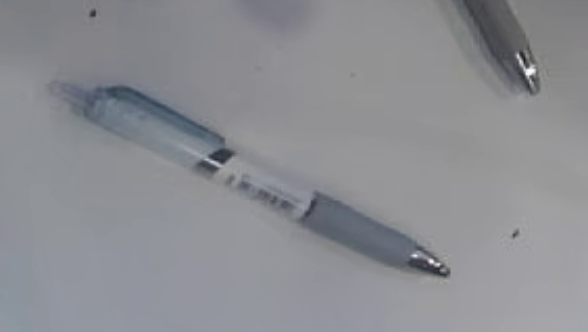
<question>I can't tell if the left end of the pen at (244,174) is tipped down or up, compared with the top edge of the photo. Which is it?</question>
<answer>up</answer>
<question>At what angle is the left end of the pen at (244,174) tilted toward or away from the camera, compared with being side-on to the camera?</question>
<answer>9 degrees toward</answer>
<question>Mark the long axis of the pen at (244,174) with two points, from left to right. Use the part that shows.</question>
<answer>(55,75) and (446,279)</answer>
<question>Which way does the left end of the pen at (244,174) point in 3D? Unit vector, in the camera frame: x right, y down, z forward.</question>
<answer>x=-0.86, y=-0.47, z=-0.19</answer>
